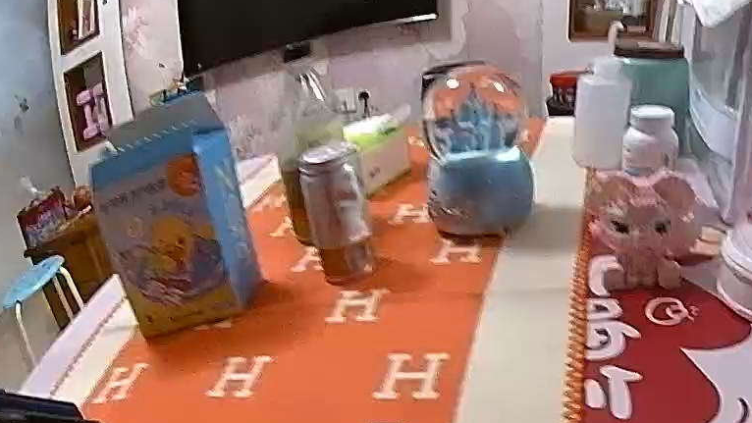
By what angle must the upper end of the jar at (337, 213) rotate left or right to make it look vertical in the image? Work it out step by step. Ends: upper (325, 144); lower (353, 281)
Result: turn it 12 degrees right
